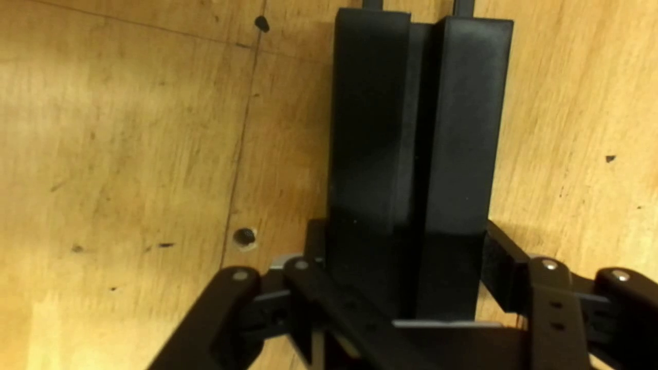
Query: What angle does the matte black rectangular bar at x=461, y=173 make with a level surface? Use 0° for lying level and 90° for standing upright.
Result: 5°
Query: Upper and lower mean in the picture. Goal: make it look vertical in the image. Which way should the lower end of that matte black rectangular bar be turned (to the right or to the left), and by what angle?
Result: turn it to the right by 7°
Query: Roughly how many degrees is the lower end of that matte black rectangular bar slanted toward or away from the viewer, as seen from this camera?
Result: away from the viewer by 11°
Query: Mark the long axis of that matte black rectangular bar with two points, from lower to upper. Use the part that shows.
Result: x=443, y=322 and x=479, y=15
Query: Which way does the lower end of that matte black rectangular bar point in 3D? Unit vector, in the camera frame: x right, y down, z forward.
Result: [-0.04, 0.98, 0.22]
